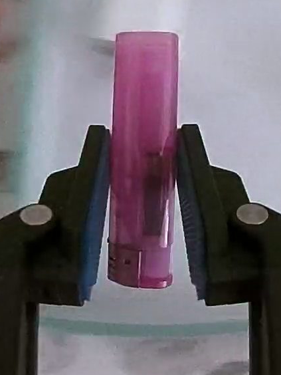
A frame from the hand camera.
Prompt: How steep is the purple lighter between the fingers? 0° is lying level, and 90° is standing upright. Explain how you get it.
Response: Ends: lower column 138, row 288; upper column 148, row 31
Axis, upper to lower (right, down, forward): x=-0.04, y=0.99, z=0.14
Up: x=-0.04, y=-0.02, z=-1.00
Result: 9 degrees

